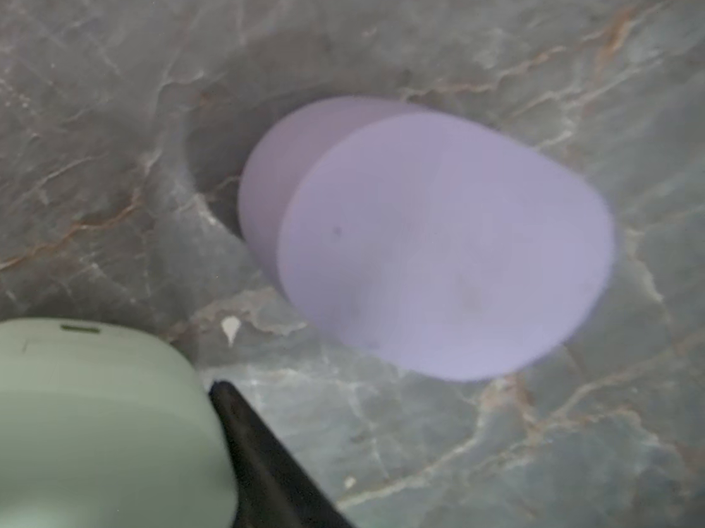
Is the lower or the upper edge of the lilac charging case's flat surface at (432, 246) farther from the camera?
lower
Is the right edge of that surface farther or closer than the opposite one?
farther
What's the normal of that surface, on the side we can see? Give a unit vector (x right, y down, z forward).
[0.50, 0.45, -0.74]
